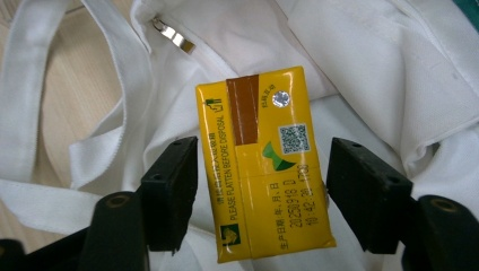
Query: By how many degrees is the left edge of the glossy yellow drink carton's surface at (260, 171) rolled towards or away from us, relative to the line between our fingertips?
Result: 3 degrees away from us
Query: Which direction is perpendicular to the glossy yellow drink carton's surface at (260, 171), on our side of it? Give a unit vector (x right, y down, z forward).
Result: x=-0.05, y=-0.08, z=-1.00
